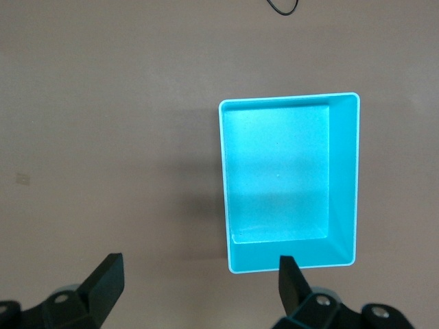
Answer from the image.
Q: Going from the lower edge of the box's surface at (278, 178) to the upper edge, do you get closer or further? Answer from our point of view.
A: Closer
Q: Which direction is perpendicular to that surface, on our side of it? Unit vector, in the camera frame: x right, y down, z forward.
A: (0.01, 0.17, -0.99)
